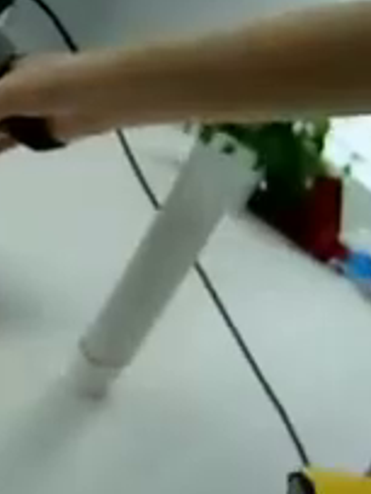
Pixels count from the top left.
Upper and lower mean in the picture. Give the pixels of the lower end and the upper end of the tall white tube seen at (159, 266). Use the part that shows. (79, 387) and (233, 141)
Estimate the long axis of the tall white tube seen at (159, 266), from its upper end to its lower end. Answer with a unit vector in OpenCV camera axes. [-0.52, 0.82, 0.25]
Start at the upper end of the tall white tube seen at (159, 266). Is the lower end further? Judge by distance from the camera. yes
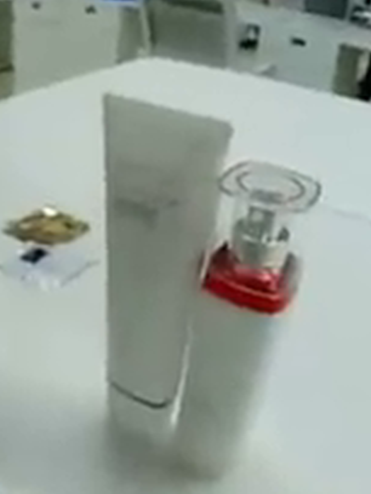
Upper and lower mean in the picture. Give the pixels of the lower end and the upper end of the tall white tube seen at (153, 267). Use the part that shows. (136, 434) and (166, 99)
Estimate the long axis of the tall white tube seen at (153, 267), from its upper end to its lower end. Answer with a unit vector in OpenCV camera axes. [-0.10, 0.89, 0.43]
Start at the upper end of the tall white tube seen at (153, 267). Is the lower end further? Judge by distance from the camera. yes
